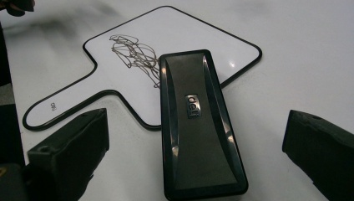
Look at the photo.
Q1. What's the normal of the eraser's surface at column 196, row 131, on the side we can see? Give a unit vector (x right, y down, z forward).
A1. (-0.13, -0.58, -0.80)

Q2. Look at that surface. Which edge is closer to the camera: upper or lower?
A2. The lower edge

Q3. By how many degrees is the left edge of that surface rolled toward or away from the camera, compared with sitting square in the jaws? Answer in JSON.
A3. {"direction": "away", "degrees": 8}

